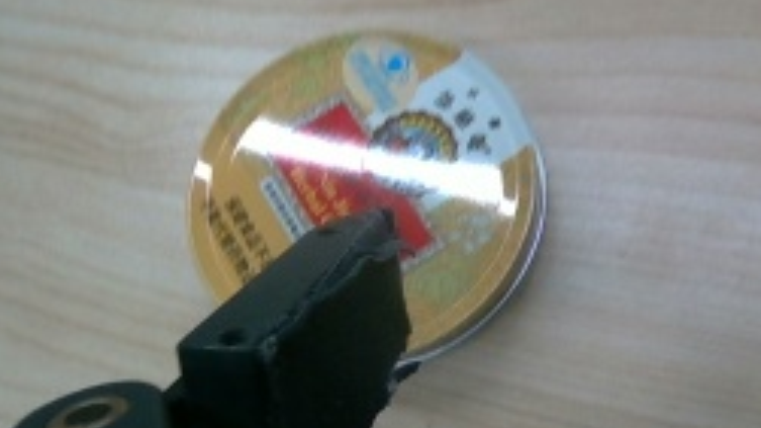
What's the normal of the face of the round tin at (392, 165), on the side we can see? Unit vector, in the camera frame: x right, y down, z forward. x=-0.32, y=-0.24, z=-0.92
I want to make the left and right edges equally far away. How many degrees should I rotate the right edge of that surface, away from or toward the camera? turn it 18 degrees away from the camera
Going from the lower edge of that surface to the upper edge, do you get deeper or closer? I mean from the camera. deeper
